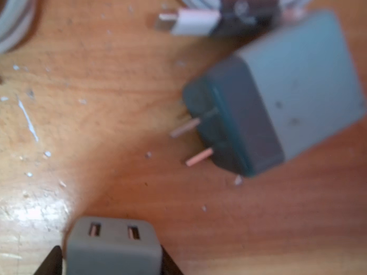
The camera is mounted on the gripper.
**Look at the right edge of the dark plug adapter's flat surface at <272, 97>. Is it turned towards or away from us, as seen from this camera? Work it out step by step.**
Normal (right, down, forward): (0.37, 0.04, -0.93)
Result: Away from us.

